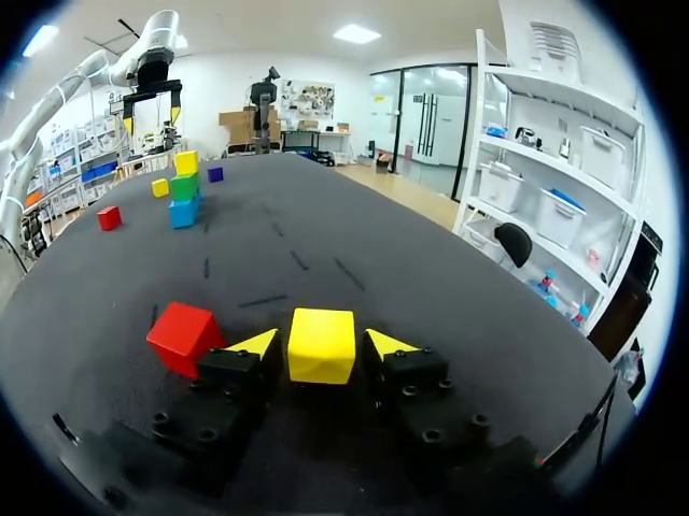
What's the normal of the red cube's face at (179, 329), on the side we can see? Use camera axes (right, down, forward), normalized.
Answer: x=0.12, y=-0.84, z=-0.53
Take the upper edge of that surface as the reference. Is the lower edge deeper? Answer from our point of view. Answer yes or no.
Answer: no
